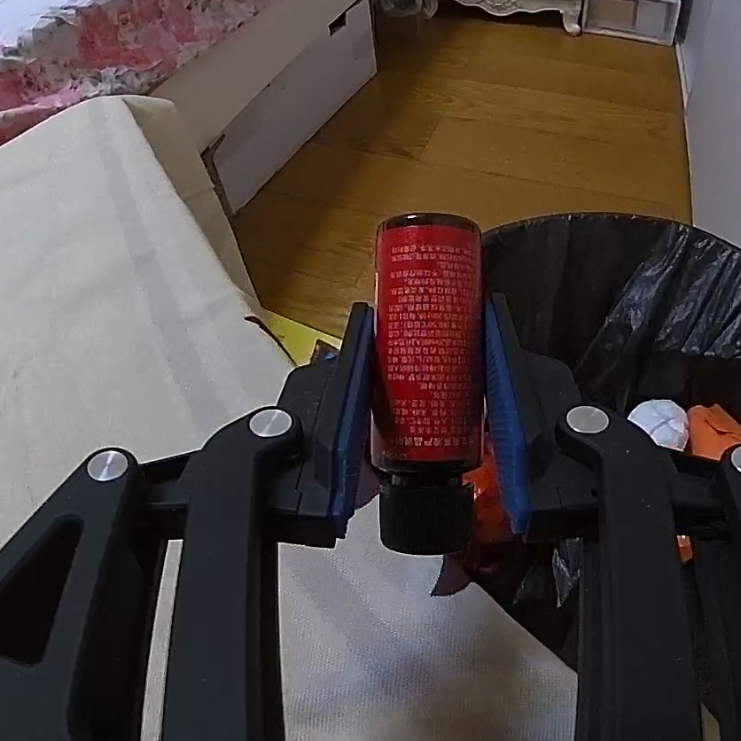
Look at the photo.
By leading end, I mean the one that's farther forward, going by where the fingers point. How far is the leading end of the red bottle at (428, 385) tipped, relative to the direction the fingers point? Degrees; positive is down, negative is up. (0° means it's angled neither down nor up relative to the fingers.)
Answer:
-51
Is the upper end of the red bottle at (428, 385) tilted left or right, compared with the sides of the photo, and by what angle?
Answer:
2 deg right
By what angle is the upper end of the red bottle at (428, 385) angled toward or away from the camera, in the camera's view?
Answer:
3 deg away
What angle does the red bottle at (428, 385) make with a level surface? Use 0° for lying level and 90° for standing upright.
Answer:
24 deg
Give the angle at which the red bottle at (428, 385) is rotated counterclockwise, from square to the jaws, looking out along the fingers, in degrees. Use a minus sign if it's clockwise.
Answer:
-2
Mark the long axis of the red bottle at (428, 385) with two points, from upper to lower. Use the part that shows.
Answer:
(433, 213) and (422, 554)
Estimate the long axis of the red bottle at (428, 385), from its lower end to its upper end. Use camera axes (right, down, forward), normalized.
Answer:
x=0.06, y=-1.00, z=0.07
